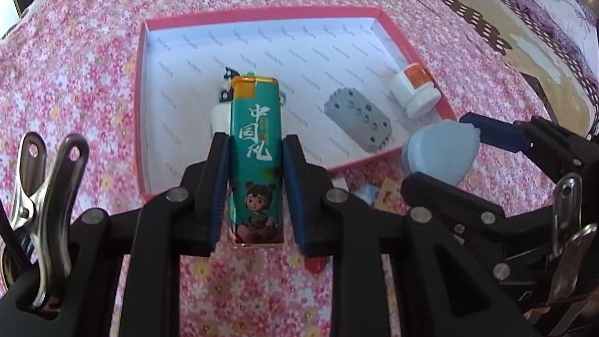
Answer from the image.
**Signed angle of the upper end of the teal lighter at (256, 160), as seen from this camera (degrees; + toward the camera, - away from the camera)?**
-11

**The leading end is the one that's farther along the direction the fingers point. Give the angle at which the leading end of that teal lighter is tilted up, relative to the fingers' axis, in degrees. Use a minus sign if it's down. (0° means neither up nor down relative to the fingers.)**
46

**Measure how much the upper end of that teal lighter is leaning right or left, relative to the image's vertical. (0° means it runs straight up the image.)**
Left by 1°

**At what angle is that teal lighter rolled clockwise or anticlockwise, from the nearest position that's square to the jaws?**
Anticlockwise by 1°

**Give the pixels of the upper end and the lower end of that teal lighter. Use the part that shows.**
(255, 75) and (256, 244)

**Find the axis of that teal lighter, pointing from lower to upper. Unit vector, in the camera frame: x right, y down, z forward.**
(-0.06, -0.99, 0.14)

